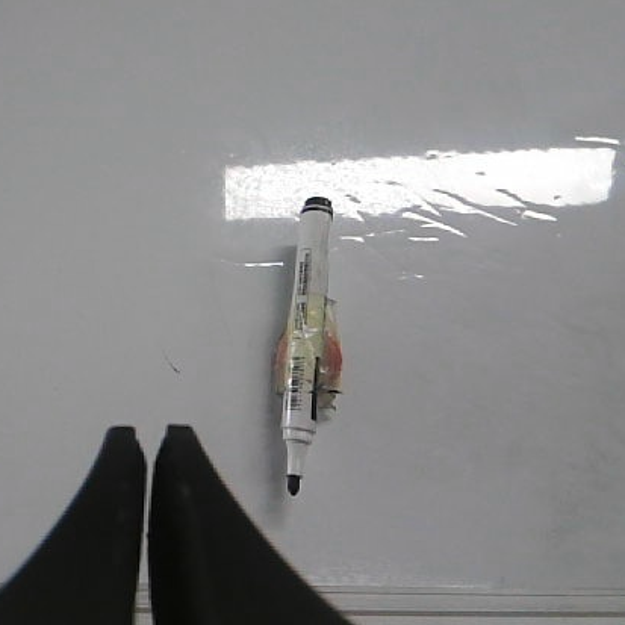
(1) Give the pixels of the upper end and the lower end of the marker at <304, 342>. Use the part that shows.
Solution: <317, 197> and <291, 494>
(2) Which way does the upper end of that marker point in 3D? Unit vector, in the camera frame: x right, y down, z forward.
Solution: x=0.08, y=-0.94, z=0.34
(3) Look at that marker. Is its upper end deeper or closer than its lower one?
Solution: deeper
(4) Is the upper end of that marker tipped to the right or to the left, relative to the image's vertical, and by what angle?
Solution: right by 5°
